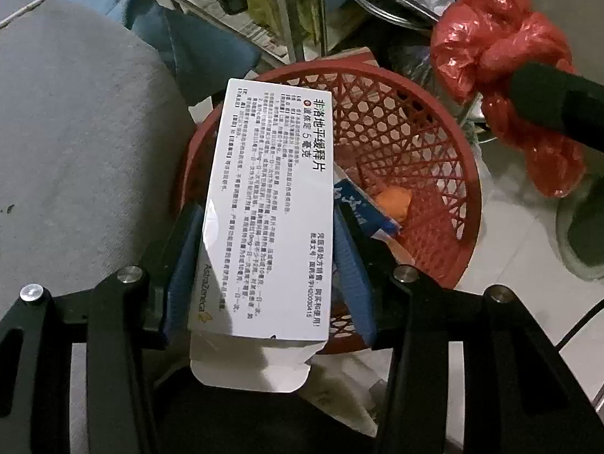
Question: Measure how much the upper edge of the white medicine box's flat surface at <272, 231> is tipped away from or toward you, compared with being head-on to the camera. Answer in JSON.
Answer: {"direction": "away", "degrees": 15}

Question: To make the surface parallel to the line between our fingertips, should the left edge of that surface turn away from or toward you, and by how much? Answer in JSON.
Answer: {"turn": "away", "degrees": 3}

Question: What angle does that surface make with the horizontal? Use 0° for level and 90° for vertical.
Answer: 16 degrees

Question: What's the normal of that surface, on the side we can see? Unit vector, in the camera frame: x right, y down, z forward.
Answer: [0.17, -0.26, -0.95]

